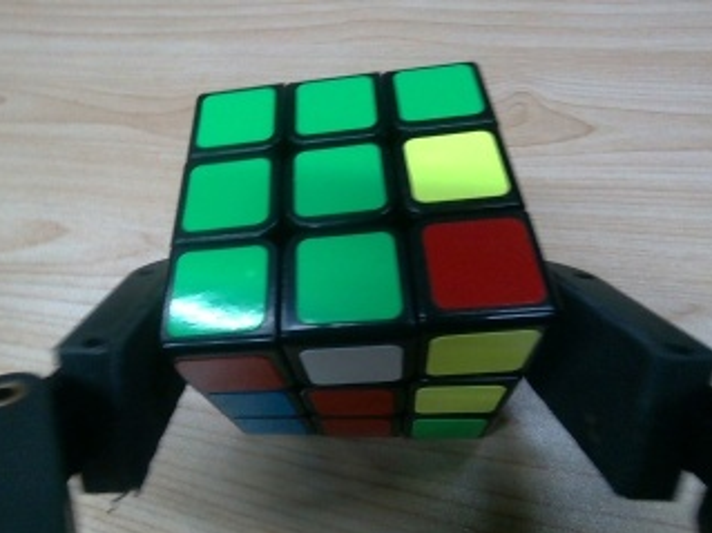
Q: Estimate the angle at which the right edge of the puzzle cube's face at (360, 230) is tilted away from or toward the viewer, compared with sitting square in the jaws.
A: Toward by 10 deg
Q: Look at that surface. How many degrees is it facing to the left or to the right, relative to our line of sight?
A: Left by 5 deg
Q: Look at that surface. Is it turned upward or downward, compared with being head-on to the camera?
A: Up
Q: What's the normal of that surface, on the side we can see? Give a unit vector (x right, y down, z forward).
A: x=-0.07, y=-0.51, z=-0.86
